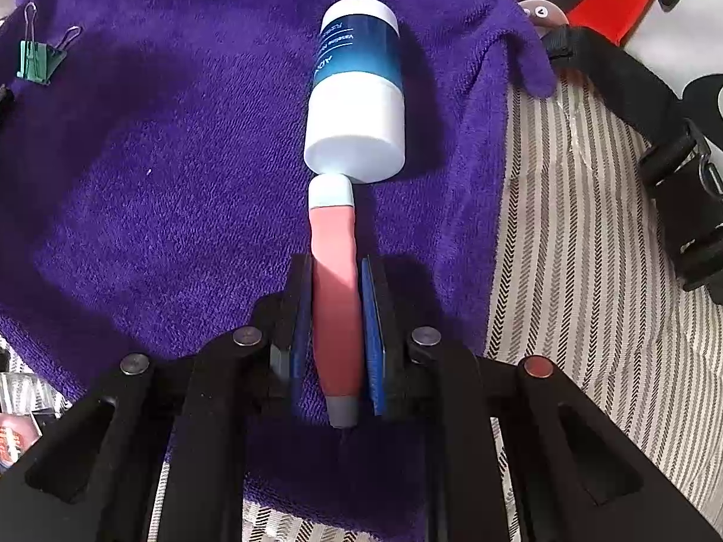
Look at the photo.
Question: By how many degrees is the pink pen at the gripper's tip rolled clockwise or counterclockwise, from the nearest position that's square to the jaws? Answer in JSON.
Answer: {"direction": "counterclockwise", "degrees": 4}

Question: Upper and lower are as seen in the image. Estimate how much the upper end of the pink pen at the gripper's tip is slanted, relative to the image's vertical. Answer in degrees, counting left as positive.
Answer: 3

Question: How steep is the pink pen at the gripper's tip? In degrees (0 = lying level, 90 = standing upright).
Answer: 2 deg.

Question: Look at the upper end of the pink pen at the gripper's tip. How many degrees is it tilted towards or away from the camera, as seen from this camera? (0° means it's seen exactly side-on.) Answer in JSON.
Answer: {"direction": "away", "degrees": 6}

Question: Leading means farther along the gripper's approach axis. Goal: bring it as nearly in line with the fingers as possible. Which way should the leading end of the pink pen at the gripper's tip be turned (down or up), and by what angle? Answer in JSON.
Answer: {"turn": "down", "degrees": 50}

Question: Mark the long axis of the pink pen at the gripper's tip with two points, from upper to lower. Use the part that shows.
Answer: <330, 173> and <342, 428>

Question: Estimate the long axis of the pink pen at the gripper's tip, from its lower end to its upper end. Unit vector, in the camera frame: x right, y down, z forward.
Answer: [-0.07, -0.98, 0.17]

